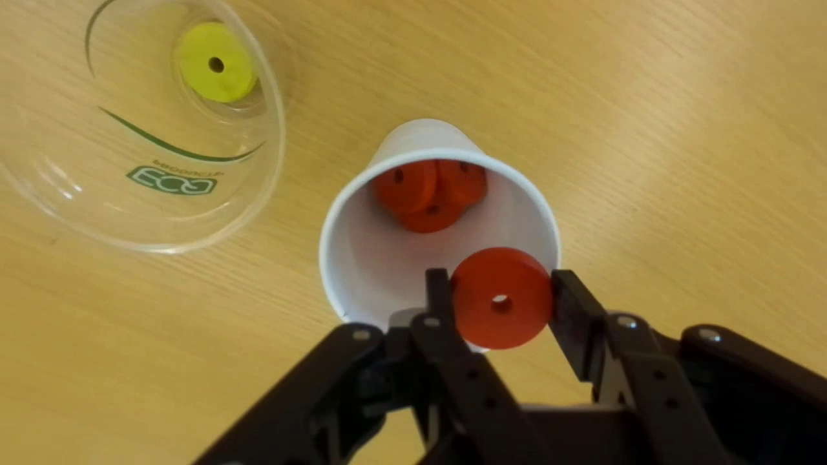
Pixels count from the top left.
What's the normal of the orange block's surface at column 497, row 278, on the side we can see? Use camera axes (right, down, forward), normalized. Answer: [-0.02, 0.25, -0.97]
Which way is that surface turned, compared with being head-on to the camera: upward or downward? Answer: downward
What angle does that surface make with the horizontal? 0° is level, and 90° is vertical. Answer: 13°
